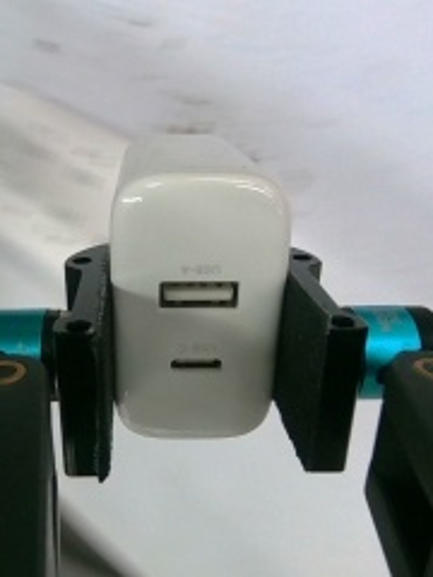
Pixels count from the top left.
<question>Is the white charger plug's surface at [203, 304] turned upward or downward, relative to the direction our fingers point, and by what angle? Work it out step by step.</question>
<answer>Normal (right, down, forward): x=0.13, y=0.32, z=-0.94
Fingers: x=-0.15, y=-0.31, z=0.94
Result: downward by 1 degree</answer>
